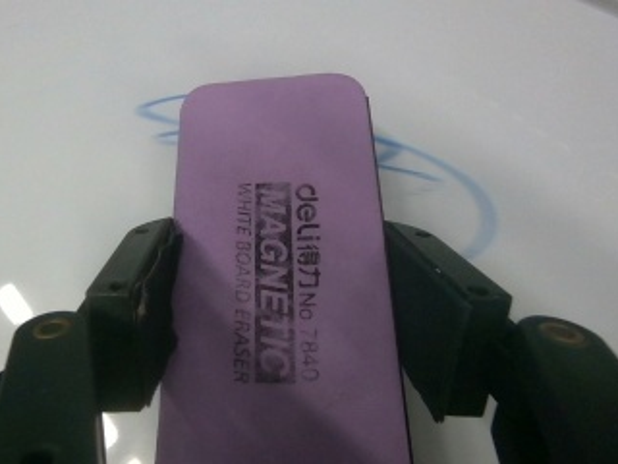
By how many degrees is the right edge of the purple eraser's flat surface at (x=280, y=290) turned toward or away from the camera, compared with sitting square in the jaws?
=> Toward by 7°.
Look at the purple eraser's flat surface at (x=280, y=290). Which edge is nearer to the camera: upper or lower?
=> Lower.
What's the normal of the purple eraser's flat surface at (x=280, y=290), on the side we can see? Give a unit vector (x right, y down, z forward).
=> x=0.05, y=-0.31, z=-0.95
